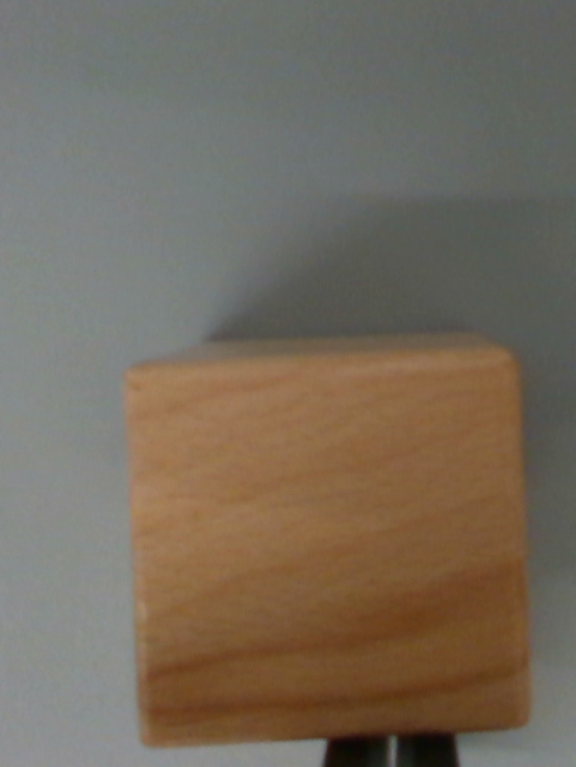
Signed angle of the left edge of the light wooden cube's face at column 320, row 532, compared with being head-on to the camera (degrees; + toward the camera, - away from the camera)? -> -3
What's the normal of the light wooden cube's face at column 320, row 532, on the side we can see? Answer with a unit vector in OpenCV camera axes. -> x=-0.09, y=0.07, z=-0.99
